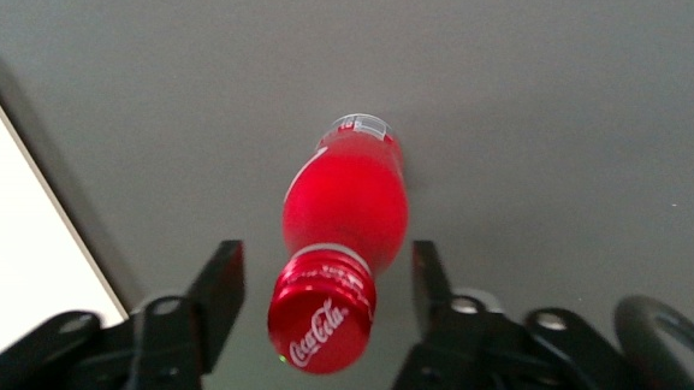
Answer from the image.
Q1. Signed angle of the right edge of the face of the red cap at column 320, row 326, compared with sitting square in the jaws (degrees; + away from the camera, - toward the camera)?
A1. 1

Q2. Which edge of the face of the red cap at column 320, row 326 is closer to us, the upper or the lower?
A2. upper

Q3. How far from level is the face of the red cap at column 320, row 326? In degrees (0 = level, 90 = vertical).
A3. 4°

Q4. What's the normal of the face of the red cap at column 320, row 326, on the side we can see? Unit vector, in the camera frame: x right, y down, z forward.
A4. (0.01, 0.27, -0.96)

